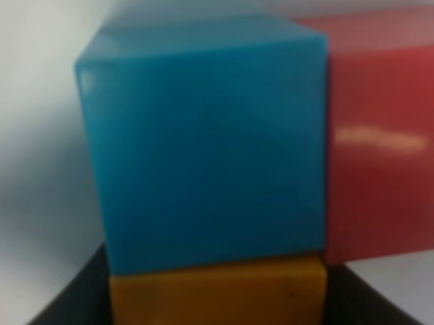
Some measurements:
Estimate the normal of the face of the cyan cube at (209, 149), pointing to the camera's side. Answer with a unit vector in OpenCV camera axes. [0.16, 0.42, -0.90]
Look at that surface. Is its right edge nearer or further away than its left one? Further away.
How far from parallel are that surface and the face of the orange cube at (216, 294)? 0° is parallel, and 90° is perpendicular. 3 deg.
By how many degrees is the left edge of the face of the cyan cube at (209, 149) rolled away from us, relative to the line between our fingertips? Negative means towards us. -4
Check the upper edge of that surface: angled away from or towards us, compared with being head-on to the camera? Towards.
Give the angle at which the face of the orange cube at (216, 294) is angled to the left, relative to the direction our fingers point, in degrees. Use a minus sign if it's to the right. -2
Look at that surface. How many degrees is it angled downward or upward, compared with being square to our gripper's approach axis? 3 deg up.
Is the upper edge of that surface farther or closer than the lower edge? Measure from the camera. Closer.
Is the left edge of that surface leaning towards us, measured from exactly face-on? Yep.
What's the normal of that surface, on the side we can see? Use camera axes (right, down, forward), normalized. [0.12, 0.38, -0.91]
